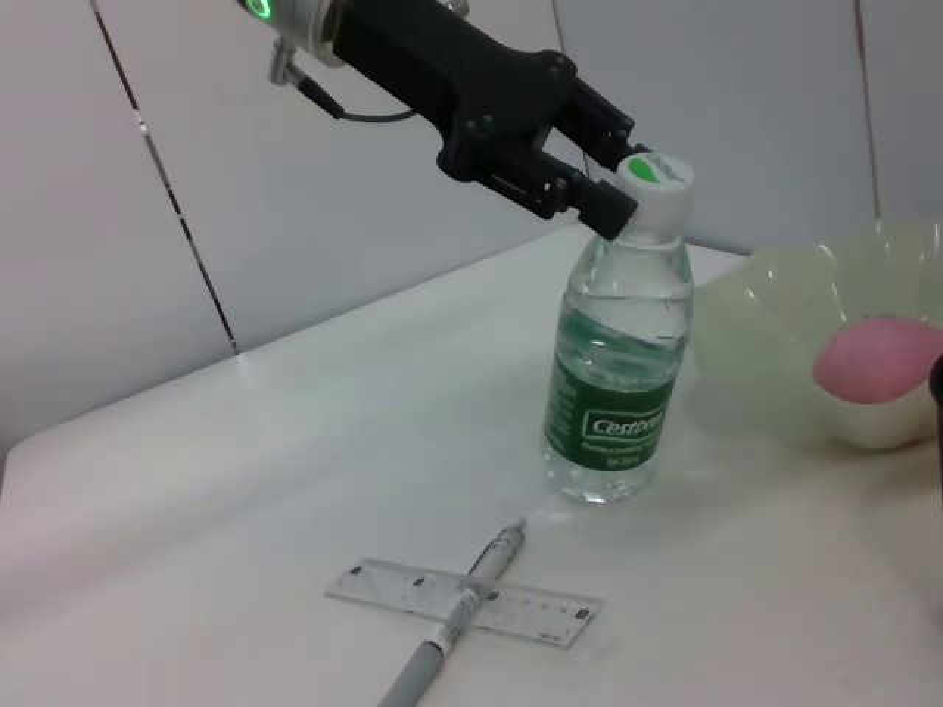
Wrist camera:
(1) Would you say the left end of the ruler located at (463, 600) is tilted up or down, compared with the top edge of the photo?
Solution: Up.
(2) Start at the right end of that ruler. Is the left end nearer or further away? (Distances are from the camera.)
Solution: Further away.
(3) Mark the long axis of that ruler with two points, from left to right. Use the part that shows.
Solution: (330, 572) and (598, 629)
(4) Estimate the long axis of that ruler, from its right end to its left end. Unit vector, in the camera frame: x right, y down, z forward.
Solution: x=-0.75, y=0.02, z=0.66
